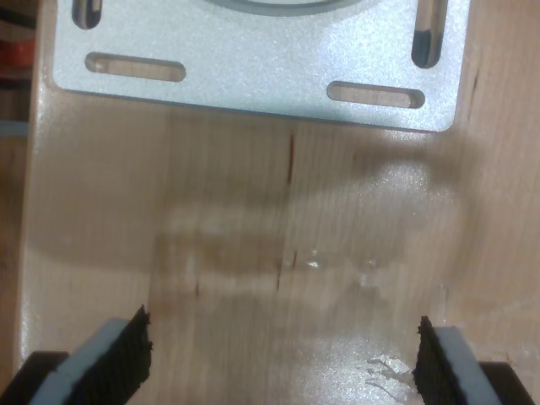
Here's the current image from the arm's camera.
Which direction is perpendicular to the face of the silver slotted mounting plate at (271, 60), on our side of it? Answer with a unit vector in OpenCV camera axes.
[-0.01, 0.12, -0.99]
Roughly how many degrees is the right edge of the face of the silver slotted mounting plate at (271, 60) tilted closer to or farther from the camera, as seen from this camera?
1 degree closer
